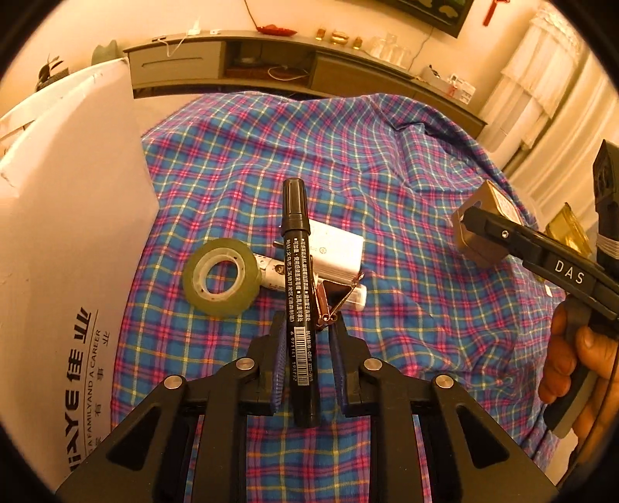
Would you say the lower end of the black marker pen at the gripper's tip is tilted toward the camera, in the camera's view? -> Yes.
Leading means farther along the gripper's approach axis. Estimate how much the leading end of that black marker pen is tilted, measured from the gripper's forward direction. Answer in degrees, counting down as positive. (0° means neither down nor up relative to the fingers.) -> -53
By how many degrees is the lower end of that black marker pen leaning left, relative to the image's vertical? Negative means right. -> -3
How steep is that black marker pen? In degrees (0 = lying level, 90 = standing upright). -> 9°.
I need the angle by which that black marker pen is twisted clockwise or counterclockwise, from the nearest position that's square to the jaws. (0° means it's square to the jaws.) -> Counterclockwise by 4°.
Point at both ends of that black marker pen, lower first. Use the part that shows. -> [307, 427] and [294, 177]
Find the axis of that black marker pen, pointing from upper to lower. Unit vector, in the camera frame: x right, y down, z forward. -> x=0.06, y=0.92, z=-0.39
